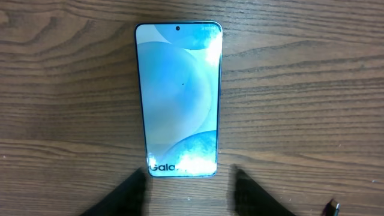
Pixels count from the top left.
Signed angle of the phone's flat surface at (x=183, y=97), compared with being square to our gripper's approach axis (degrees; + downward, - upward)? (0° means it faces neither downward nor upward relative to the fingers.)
-6

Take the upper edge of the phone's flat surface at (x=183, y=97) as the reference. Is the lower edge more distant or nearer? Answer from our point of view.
more distant

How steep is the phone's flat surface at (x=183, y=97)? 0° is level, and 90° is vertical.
1 degree

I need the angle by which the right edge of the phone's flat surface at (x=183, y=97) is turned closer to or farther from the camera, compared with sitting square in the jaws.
1 degree farther

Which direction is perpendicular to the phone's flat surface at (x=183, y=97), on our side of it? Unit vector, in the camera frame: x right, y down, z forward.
x=0.01, y=0.34, z=-0.94

